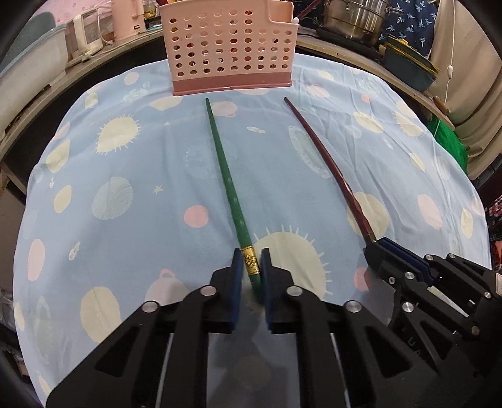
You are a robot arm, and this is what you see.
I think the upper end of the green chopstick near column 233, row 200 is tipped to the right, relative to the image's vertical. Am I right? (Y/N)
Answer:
N
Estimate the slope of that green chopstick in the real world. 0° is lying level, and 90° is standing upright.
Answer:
1°
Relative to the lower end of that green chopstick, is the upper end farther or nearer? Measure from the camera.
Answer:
farther
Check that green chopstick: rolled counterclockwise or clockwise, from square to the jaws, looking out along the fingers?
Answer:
counterclockwise
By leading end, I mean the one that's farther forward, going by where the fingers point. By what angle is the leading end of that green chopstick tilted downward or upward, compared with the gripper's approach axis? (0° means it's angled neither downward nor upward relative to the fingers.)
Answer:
45° upward
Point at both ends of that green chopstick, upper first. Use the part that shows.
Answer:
column 206, row 98 and column 263, row 303
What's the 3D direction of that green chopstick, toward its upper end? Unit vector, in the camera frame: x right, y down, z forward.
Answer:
x=-0.27, y=-0.83, z=0.48
